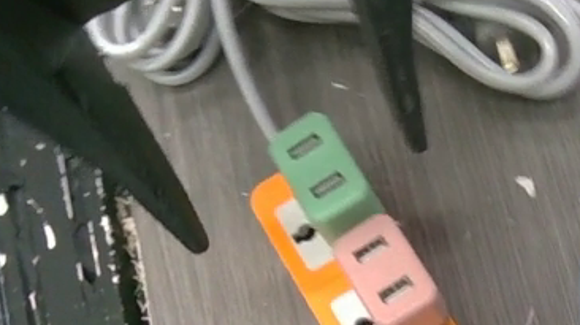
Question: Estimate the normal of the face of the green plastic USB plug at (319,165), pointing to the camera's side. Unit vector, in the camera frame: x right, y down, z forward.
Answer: x=-0.28, y=-0.40, z=-0.87

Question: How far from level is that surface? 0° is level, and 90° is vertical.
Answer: 3 degrees

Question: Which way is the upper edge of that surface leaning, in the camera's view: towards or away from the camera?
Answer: away from the camera

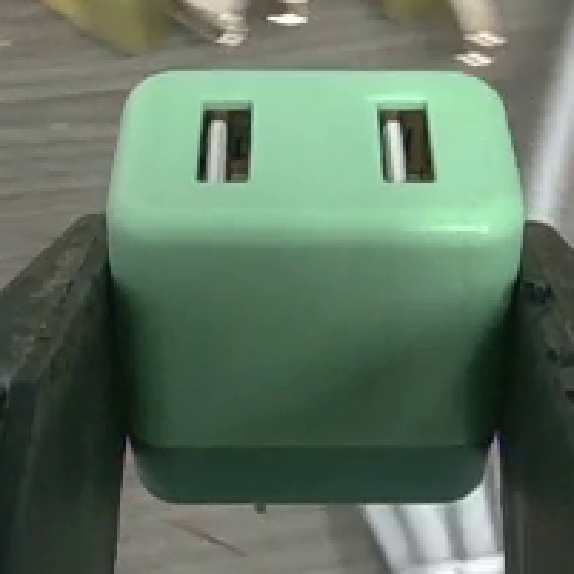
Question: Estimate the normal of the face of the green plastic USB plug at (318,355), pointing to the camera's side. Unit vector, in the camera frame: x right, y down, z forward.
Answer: x=-0.02, y=0.64, z=-0.77

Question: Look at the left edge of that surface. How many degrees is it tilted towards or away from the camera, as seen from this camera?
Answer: 0 degrees

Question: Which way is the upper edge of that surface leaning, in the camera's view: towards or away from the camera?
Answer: towards the camera

